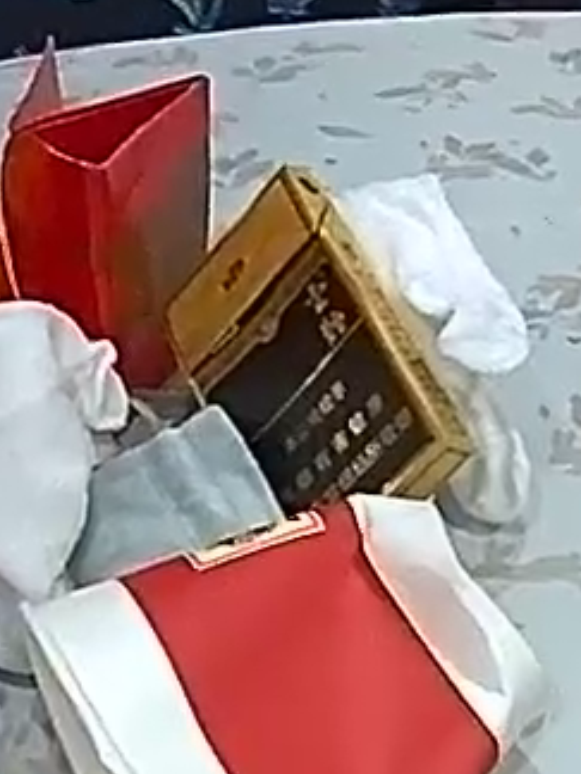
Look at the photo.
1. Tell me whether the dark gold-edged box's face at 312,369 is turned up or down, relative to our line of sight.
Up
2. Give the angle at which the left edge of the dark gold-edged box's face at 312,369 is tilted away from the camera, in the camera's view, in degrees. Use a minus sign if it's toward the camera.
45
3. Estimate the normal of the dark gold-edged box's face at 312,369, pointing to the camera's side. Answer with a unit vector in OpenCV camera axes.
x=-0.70, y=-0.17, z=-0.69
